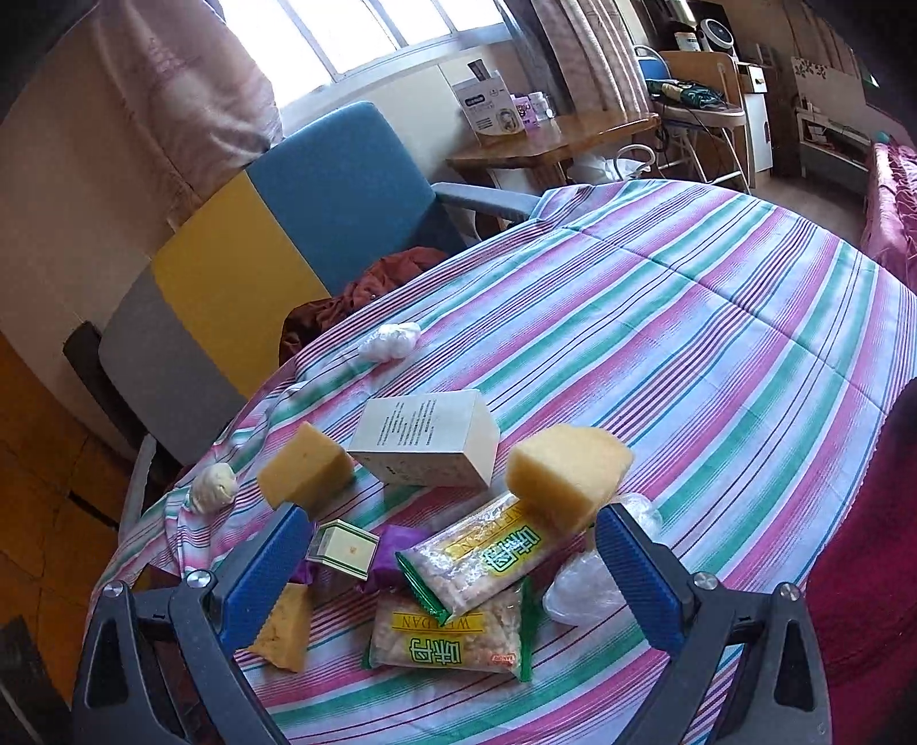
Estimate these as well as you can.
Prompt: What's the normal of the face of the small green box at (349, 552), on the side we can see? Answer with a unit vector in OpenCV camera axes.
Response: x=0.52, y=-0.44, z=-0.73

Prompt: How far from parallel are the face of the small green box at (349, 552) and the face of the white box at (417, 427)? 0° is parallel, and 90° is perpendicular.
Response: 55°

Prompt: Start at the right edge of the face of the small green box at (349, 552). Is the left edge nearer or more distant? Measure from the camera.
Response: Nearer

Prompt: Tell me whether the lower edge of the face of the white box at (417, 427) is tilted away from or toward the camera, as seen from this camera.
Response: Toward

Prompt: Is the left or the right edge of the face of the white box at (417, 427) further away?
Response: Left

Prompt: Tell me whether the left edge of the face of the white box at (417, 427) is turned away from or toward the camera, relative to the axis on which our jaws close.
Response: Away

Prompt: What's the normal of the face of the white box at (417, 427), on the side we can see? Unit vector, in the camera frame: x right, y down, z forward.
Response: x=-0.38, y=-0.64, z=-0.67

